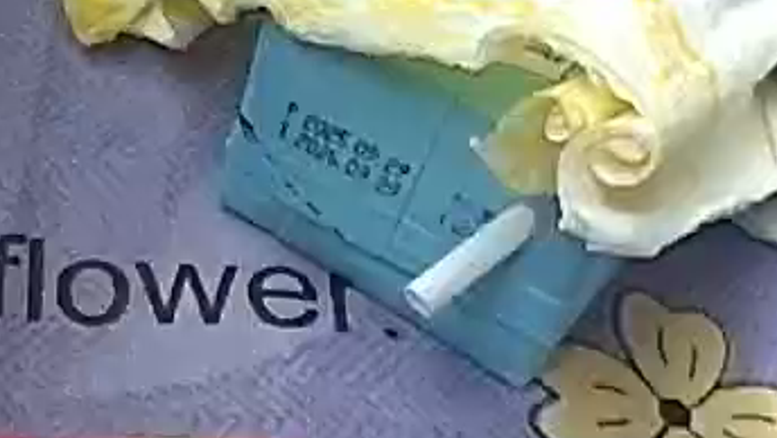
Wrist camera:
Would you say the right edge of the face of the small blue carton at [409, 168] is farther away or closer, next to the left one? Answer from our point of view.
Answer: closer
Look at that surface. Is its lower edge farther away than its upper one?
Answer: yes
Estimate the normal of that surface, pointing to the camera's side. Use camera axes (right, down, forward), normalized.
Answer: (-0.48, 0.60, -0.64)
